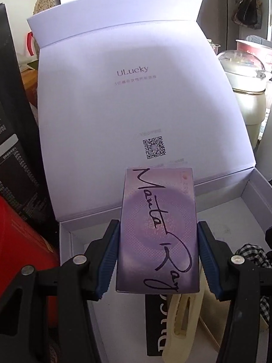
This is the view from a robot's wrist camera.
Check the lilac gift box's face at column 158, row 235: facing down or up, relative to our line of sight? Up
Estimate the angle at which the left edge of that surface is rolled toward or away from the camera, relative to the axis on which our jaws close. Toward by 1 degree
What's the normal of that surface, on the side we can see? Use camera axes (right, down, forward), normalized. [-0.07, -0.51, -0.85]
